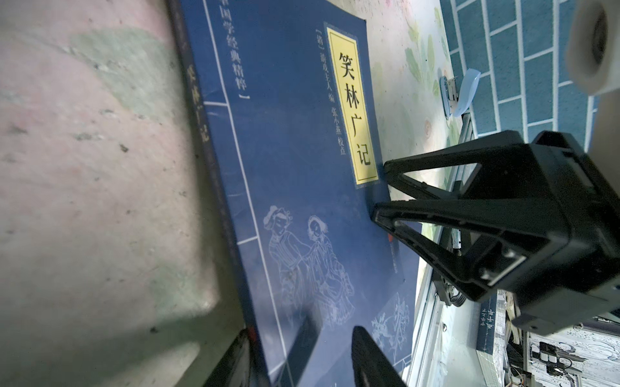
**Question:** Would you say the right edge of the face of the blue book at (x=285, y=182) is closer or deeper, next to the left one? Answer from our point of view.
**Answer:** deeper

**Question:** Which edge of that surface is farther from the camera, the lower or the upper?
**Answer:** upper

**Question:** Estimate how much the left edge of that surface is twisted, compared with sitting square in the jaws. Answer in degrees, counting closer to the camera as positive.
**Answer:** 42

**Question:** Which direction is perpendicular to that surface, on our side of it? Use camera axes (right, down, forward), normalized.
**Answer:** (0.70, -0.12, -0.70)

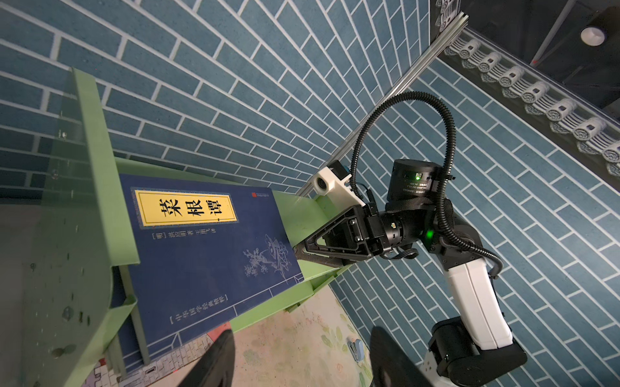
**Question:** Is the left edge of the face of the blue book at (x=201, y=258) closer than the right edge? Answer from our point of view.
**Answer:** yes

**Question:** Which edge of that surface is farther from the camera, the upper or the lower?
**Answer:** upper

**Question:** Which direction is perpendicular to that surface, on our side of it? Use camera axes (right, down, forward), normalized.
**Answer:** (0.75, -0.50, -0.44)

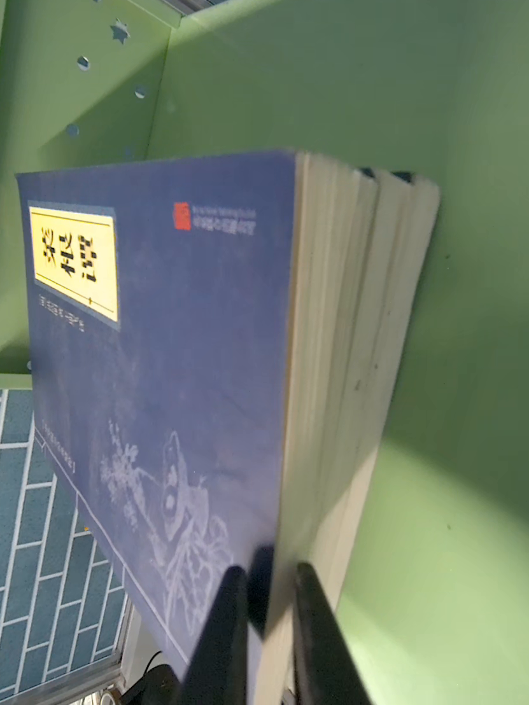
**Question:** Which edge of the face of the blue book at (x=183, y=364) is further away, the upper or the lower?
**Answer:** lower

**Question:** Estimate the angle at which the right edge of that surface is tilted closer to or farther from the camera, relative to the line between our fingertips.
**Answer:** 50 degrees closer

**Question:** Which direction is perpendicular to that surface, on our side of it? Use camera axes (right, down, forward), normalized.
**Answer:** (-0.76, 0.13, -0.64)

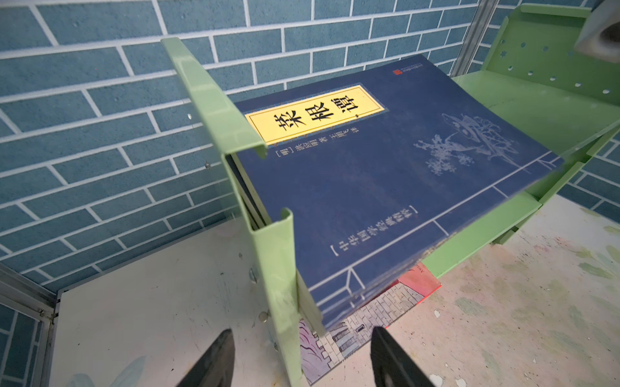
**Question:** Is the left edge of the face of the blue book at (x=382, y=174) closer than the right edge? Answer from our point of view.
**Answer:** yes

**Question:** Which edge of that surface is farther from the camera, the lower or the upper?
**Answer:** upper

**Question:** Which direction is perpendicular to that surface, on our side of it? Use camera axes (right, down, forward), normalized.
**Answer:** (0.12, -0.62, -0.78)

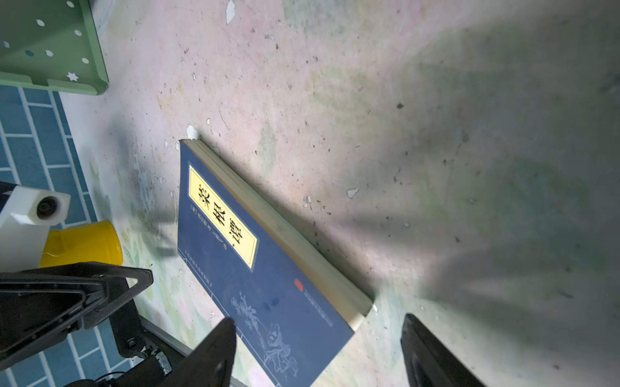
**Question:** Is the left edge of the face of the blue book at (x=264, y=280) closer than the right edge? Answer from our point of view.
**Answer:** no

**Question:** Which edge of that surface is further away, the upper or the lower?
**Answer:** lower

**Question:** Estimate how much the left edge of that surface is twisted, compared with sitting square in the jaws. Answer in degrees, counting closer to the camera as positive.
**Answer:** -37

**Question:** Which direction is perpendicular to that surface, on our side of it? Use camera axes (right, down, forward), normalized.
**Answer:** (-0.61, 0.21, -0.76)

